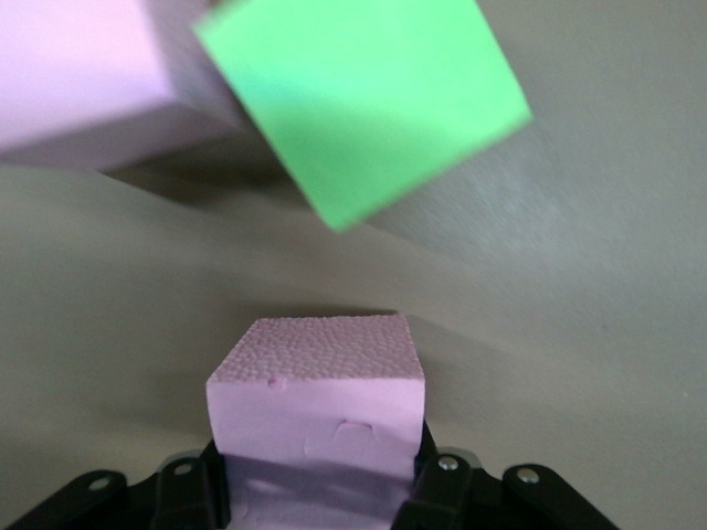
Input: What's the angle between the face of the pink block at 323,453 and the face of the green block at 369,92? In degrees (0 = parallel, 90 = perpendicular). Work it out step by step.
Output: Normal (right, down, forward): (0.00, 0.24, -0.97)
Other normal: (-0.04, 0.21, -0.98)
Result: 3°.
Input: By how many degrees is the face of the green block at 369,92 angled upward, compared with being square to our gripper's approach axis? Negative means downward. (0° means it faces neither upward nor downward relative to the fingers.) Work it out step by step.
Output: Normal (right, down, forward): (-0.04, 0.21, -0.98)
Fingers: (0.00, -0.11, 0.99)
Result: -6
